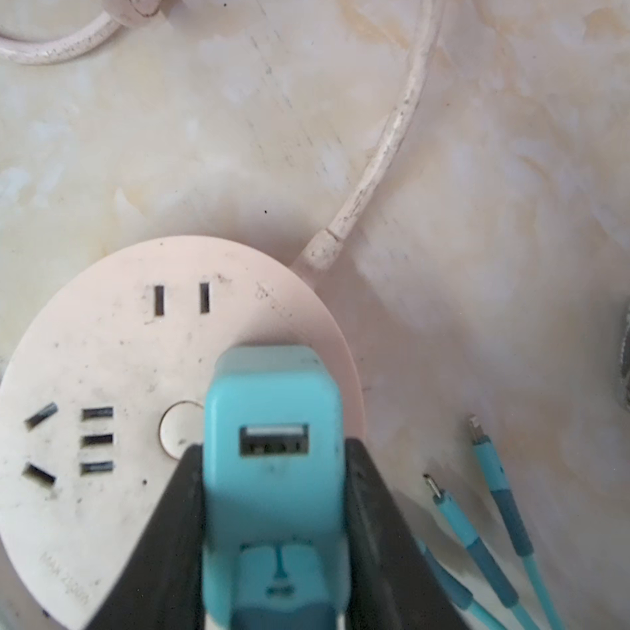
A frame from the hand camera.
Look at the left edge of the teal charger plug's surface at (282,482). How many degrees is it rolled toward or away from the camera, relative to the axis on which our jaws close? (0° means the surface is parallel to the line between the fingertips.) Toward by 1°
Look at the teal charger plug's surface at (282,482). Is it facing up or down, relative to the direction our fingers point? Up
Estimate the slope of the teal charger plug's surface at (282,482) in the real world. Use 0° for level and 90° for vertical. 4°
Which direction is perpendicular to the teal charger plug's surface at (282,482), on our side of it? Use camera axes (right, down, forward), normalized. x=0.12, y=0.04, z=-0.99
